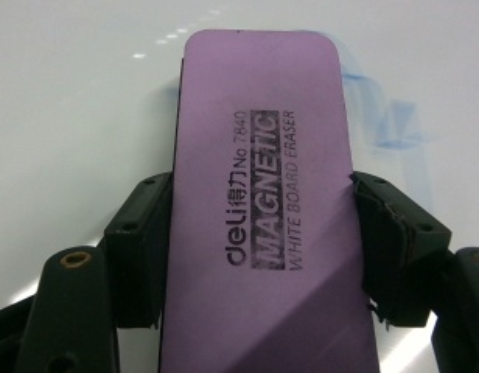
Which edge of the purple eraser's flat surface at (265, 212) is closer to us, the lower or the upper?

The lower edge.

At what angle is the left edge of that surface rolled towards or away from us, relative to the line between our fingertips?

1 deg towards us.

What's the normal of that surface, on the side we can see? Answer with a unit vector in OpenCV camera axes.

x=0.05, y=-0.35, z=-0.93

